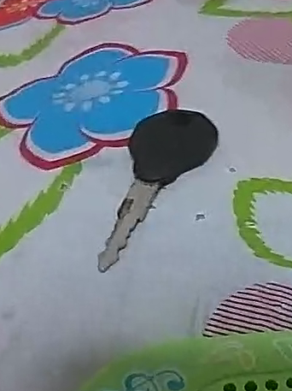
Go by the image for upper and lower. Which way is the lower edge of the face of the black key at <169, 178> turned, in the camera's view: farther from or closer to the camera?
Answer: closer to the camera
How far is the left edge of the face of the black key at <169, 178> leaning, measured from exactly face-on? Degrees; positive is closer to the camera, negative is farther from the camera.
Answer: -10
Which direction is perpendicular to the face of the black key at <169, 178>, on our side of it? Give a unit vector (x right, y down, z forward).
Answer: x=-0.15, y=-0.69, z=-0.71
